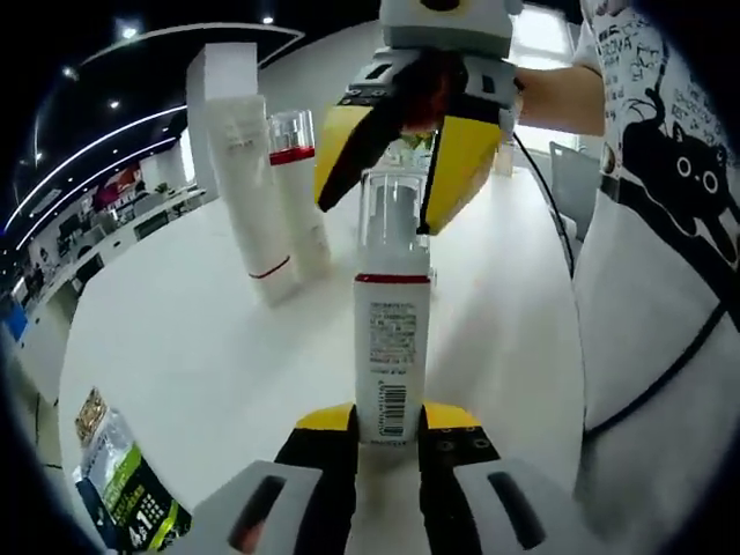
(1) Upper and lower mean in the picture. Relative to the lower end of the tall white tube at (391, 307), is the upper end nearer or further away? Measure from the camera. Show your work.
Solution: Ends: upper (388, 170); lower (392, 444)
Axis, lower to upper (right, down, forward): [-0.03, -0.99, -0.15]
Result: Nearer.
